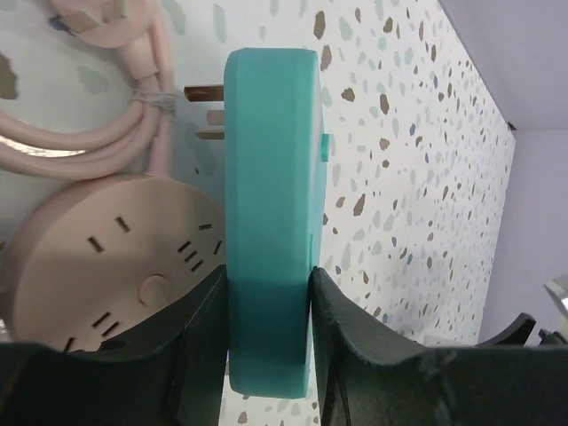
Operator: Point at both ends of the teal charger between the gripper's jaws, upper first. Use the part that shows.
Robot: (280, 48) and (266, 397)
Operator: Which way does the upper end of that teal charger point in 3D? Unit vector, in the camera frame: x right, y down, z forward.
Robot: x=0.05, y=-0.99, z=-0.16
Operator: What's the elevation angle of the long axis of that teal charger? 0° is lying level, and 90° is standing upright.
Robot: 1 deg
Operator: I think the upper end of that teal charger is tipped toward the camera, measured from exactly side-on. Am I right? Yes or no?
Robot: yes
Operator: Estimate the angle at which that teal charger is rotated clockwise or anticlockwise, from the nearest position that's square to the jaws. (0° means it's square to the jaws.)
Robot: clockwise by 3 deg
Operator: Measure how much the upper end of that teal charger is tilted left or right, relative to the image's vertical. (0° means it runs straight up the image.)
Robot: right by 2 deg
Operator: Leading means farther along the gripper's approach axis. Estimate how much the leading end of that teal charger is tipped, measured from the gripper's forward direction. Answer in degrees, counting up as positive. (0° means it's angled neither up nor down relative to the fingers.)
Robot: 52
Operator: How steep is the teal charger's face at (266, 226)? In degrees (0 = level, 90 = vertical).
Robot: 49 deg
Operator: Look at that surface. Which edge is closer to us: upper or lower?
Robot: upper
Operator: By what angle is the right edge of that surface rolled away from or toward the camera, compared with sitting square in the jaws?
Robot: toward by 3 deg
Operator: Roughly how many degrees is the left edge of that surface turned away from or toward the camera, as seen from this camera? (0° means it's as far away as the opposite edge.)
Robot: away by 6 deg
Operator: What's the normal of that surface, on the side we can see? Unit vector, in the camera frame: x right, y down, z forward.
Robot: x=-0.06, y=0.16, z=-0.98
